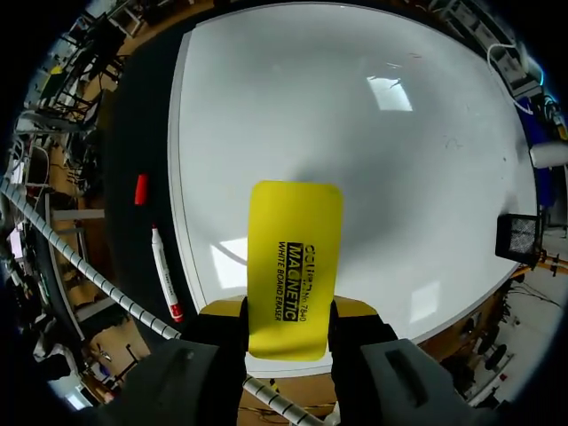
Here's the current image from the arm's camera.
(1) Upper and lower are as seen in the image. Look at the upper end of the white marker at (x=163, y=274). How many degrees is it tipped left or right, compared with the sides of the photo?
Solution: left by 15 degrees
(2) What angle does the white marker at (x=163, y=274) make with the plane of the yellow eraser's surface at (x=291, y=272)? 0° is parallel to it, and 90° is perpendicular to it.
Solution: 6 degrees
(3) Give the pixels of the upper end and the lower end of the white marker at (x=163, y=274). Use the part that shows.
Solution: (x=153, y=224) and (x=180, y=322)
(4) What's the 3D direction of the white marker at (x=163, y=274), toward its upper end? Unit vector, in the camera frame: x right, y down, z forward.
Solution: [-0.15, -0.99, -0.01]
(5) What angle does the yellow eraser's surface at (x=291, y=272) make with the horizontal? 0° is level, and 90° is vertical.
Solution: 6 degrees
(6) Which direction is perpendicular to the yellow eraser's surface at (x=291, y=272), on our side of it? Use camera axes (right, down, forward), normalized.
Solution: [-0.03, -0.09, -1.00]
